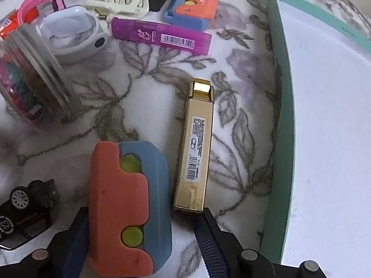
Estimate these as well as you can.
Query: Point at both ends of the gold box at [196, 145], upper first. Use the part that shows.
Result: [202, 79] and [187, 211]
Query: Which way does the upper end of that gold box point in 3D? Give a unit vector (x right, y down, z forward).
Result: [0.12, -0.90, 0.41]
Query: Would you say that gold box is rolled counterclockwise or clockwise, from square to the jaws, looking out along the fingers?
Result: CW
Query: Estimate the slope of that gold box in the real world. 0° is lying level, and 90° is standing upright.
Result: 2°
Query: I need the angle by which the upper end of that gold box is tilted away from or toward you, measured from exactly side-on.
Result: 25° away
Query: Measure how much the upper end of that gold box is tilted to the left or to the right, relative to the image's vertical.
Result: 6° right
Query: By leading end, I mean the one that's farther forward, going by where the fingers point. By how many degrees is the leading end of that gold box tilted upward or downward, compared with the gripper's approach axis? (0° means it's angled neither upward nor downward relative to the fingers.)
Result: 56° up
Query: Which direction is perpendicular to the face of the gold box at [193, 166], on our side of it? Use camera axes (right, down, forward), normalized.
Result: [0.15, -0.37, -0.92]
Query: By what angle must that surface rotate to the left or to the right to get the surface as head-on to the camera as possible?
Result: turn it 11° left
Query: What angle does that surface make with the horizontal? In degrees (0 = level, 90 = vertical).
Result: 2°
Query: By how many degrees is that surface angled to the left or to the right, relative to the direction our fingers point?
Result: 2° left
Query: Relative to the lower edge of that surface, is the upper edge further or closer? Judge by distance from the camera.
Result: further
